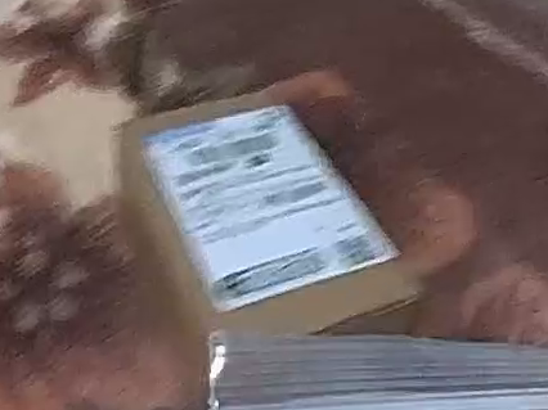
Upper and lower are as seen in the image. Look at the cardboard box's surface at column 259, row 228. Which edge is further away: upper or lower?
upper
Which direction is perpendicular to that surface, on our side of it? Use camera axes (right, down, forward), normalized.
[0.00, -0.78, -0.63]
